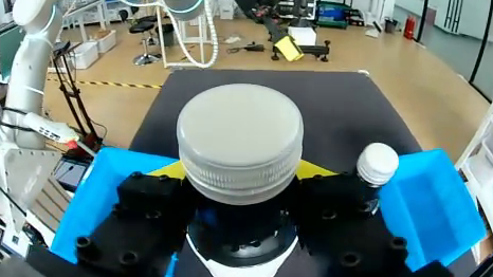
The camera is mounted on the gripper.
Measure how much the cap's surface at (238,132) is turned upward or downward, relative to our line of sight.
37 deg up.

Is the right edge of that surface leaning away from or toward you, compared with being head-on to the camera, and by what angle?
3 deg toward.

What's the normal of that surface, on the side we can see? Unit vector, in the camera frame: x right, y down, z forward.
x=-0.01, y=-0.58, z=-0.81

